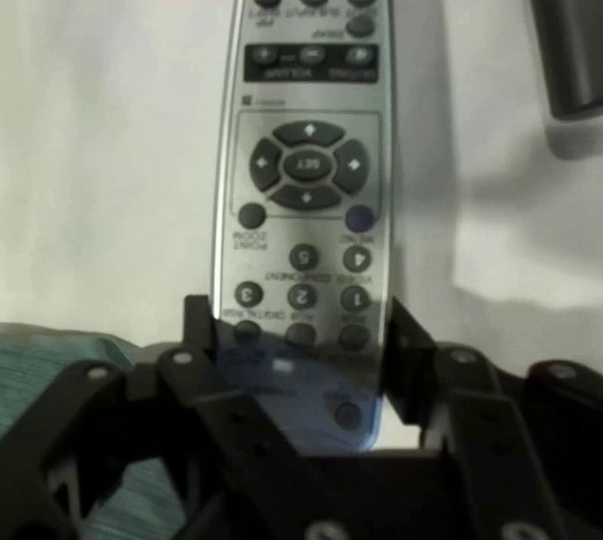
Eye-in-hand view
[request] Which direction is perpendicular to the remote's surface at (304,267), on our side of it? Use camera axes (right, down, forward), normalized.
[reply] x=0.09, y=-0.01, z=-1.00
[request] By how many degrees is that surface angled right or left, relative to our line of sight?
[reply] Right by 6 degrees.
